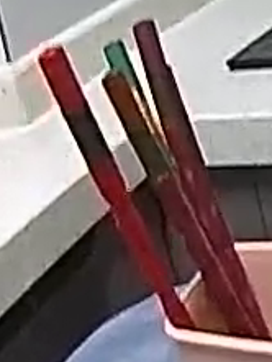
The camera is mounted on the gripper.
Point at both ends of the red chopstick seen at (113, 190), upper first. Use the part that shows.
(46, 45) and (186, 332)
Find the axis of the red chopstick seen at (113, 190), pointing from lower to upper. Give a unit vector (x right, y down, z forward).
[-0.42, -0.83, -0.37]
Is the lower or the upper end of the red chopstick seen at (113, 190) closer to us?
the upper end
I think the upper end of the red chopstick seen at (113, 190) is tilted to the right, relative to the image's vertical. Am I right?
no
